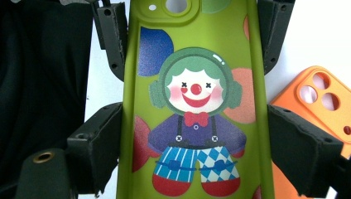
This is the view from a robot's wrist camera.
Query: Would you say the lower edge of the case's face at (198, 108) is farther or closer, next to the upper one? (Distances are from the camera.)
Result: Closer.
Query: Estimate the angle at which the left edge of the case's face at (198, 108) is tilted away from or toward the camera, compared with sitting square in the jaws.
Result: 0 degrees.
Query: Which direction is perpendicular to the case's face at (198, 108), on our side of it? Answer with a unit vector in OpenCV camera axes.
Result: (0.00, -0.22, -0.98)
